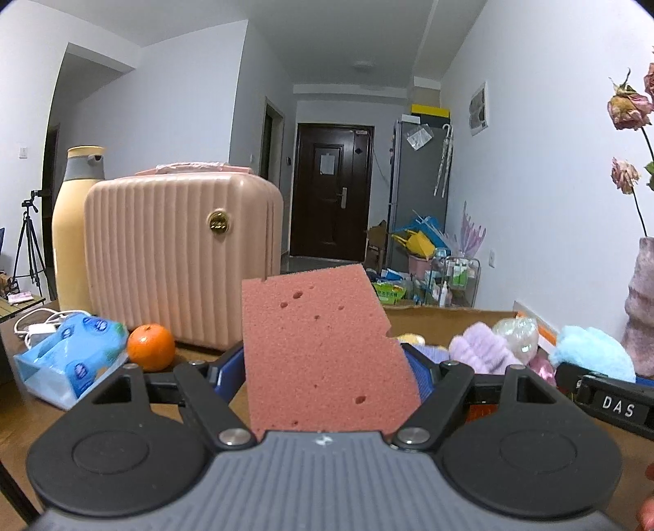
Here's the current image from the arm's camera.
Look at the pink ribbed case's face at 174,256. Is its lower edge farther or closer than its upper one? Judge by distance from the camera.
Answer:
farther
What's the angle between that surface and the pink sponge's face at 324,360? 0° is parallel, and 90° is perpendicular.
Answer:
62 deg
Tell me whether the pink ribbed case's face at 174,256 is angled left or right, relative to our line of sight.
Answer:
left
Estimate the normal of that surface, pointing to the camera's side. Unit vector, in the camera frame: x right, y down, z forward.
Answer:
(-0.08, 0.20, -0.98)
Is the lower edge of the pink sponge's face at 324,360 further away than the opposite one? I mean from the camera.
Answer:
no
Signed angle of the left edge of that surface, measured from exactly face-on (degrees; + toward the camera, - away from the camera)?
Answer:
0
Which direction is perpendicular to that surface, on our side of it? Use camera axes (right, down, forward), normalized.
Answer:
(0.01, -0.77, -0.64)
